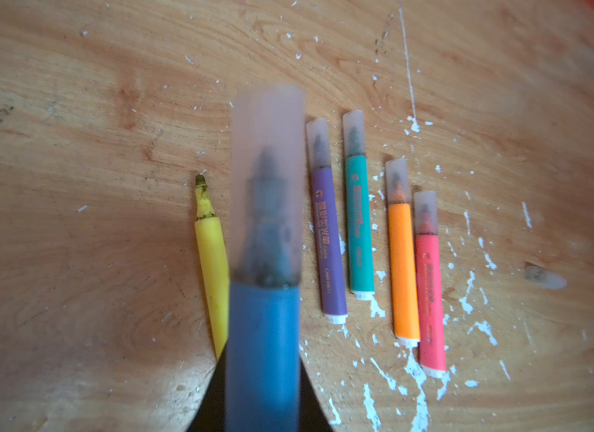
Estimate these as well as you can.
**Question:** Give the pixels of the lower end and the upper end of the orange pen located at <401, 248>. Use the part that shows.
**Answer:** <408, 347> and <395, 159>

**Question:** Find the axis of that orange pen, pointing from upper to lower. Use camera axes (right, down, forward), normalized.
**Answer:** (-0.02, 0.98, -0.18)

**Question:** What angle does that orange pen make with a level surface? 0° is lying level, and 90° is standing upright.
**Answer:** 1 degree

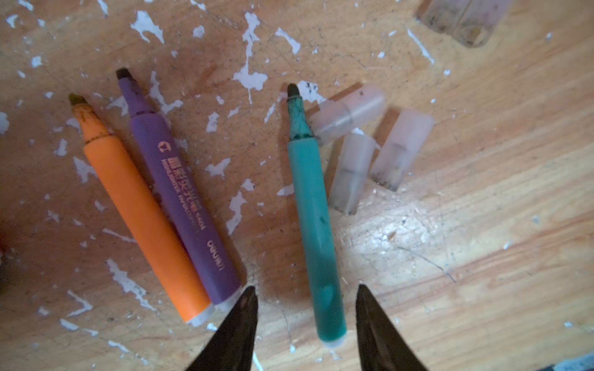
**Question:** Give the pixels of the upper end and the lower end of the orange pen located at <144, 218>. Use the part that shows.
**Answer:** <71, 94> and <204, 321>

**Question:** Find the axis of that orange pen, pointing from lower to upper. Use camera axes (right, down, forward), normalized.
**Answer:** (-0.51, -0.86, -0.04)

